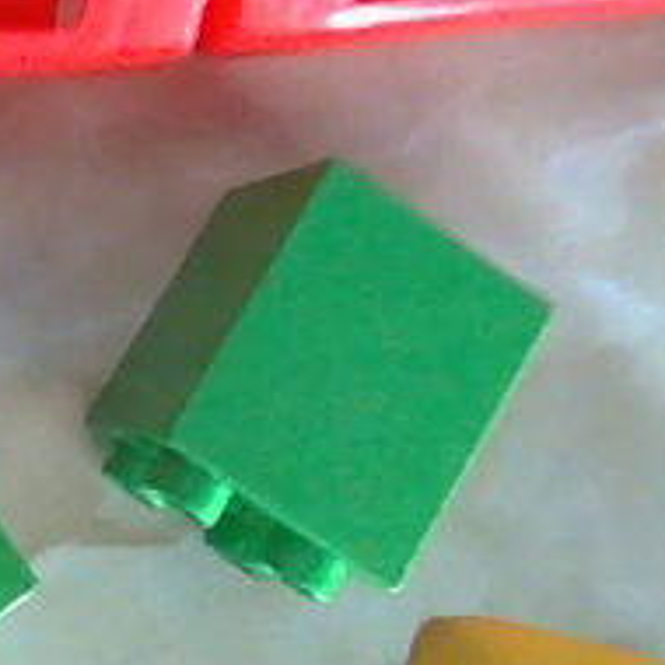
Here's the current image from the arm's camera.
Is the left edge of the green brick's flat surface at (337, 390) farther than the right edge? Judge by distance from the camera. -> Nope
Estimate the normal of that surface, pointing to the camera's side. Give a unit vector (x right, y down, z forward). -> (0.43, -0.04, -0.90)
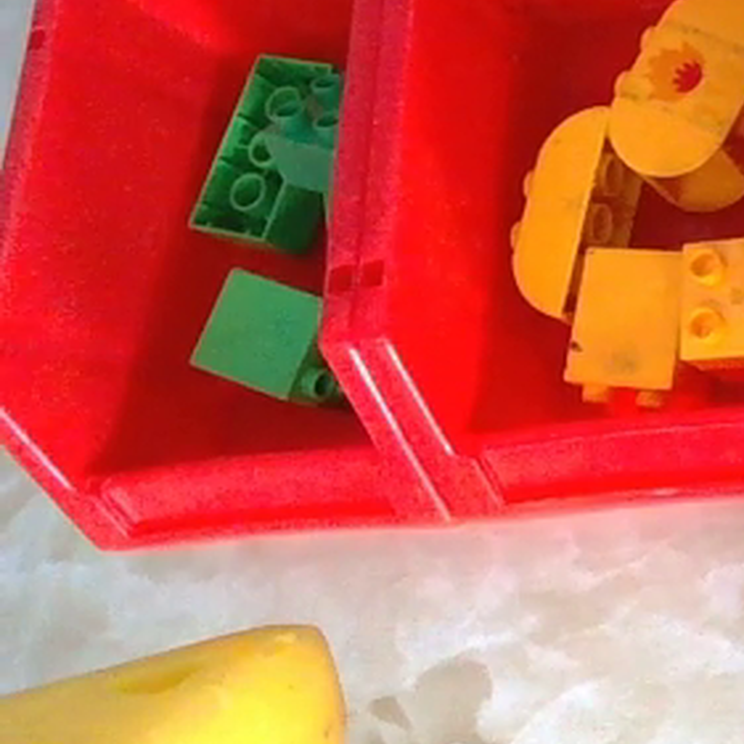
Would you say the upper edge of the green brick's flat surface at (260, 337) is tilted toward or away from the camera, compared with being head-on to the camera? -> Away
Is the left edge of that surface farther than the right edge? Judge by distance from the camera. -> Yep
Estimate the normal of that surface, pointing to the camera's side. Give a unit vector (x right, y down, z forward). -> (-0.58, -0.18, -0.80)
